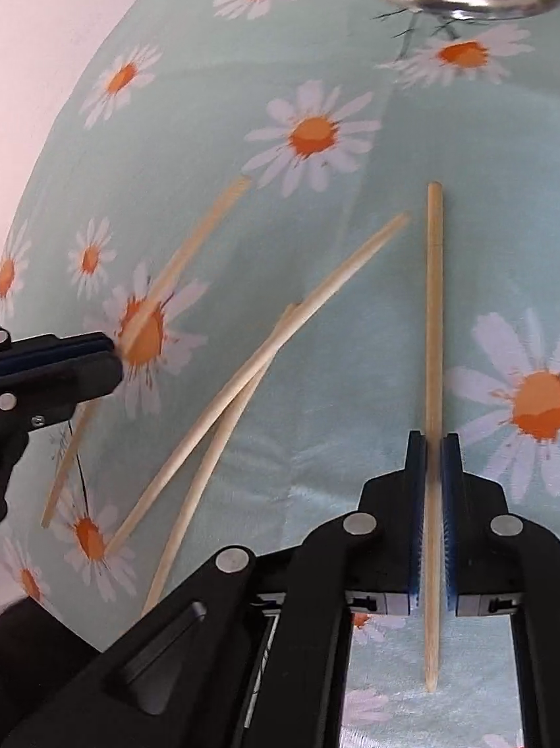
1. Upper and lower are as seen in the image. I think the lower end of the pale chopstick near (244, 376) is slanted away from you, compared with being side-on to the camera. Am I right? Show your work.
Ends: lower (107, 554); upper (406, 213)
Axis, upper to lower (right, down, forward): [-0.67, 0.71, 0.21]
Result: Yes.
